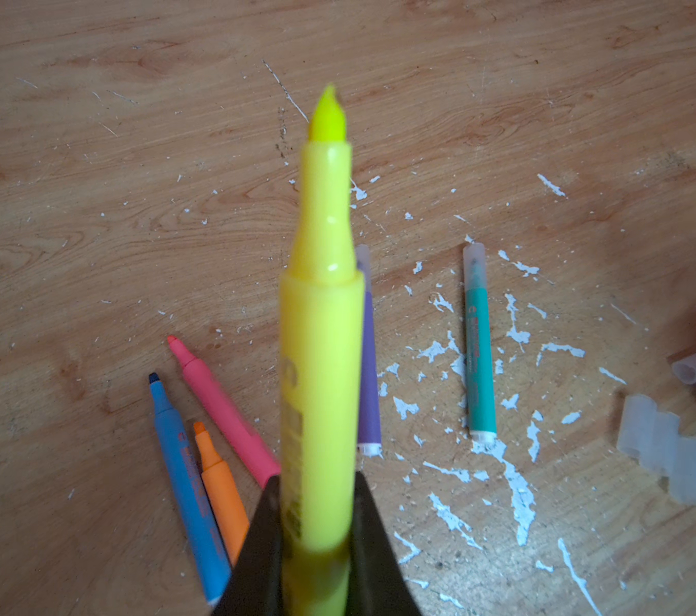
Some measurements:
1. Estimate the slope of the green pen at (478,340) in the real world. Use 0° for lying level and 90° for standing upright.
1°
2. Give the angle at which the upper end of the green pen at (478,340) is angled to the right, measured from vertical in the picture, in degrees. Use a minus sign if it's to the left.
-3
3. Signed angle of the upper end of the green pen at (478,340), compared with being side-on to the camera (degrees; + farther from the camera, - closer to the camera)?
19
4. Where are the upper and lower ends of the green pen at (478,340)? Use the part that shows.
(473,243) and (483,443)
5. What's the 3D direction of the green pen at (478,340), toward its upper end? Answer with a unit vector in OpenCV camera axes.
[0.10, -0.92, 0.38]
